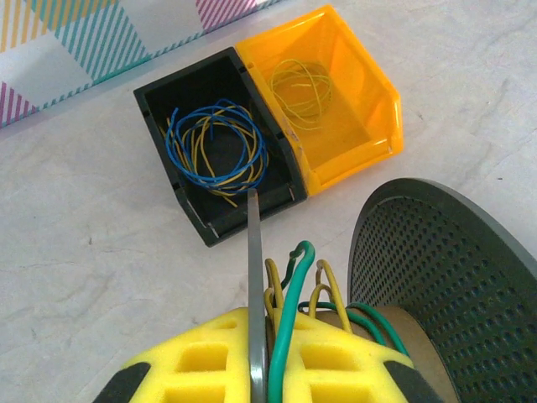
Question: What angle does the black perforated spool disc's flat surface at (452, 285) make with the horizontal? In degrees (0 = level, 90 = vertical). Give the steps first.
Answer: Normal (right, down, forward): [-1.00, 0.01, -0.07]
Up: [-0.05, -0.29, -0.96]
Result: 83°

